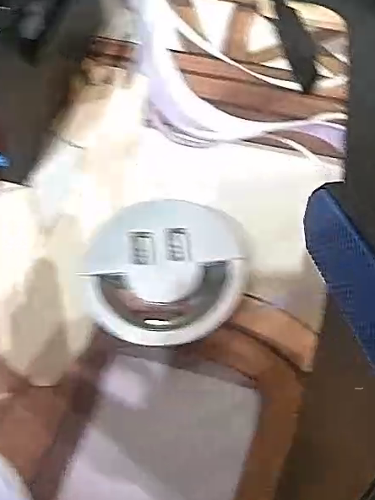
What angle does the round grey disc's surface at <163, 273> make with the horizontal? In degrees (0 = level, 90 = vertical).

1°

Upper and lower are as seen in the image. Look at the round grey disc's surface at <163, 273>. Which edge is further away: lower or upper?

upper

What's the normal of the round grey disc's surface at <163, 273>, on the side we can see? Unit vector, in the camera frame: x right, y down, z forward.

(0.01, -0.41, -0.91)

